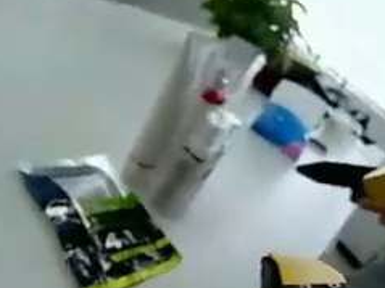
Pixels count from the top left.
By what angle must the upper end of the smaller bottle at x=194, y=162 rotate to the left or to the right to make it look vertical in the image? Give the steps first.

Ends: upper x=228, y=110; lower x=159, y=213
Result: turn it 34° left

